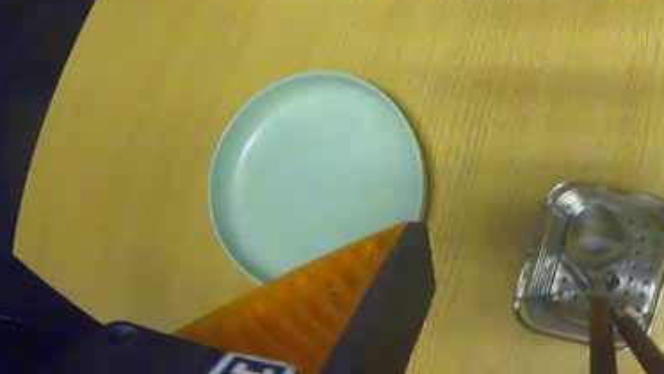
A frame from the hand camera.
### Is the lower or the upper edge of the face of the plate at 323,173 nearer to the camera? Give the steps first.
Normal (right, down, forward): x=-0.49, y=-0.14, z=-0.86
Result: The lower edge.

